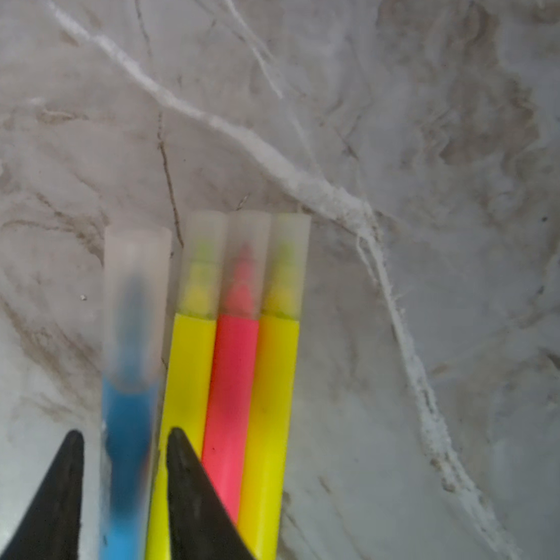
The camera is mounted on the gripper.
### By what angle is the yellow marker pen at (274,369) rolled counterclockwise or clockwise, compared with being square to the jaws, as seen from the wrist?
9 degrees clockwise.

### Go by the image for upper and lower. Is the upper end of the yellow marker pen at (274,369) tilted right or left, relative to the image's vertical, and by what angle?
6 degrees right.

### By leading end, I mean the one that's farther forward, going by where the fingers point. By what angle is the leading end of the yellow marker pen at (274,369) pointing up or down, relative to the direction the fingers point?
59 degrees up.

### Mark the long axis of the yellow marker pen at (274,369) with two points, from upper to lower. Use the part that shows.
(289,213) and (256,559)

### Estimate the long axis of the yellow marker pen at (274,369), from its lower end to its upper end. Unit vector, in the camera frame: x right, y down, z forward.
(0.11, -0.99, 0.05)

